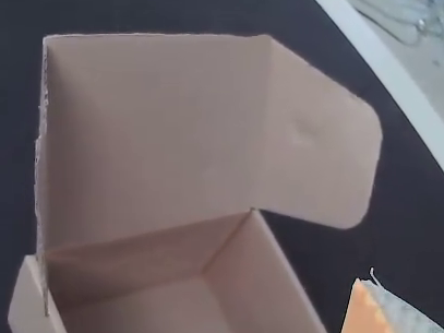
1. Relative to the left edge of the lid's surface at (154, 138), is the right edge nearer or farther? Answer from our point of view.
Farther.
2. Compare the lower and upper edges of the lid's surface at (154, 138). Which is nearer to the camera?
Upper.
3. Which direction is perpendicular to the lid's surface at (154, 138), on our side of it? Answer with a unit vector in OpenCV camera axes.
(0.58, 0.38, -0.72)
